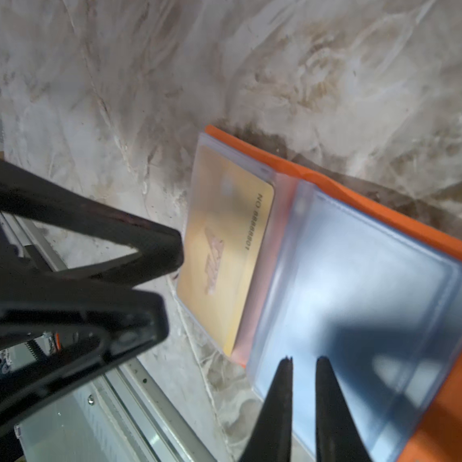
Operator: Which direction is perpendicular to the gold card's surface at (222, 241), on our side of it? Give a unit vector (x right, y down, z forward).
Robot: (-0.78, 0.11, -0.61)
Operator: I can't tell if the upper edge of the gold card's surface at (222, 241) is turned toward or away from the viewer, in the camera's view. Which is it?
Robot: toward
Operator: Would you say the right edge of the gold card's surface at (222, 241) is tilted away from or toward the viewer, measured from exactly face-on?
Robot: toward
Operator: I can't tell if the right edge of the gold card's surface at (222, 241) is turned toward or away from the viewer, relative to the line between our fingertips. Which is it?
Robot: toward
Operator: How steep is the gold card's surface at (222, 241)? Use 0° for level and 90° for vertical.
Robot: 3 deg
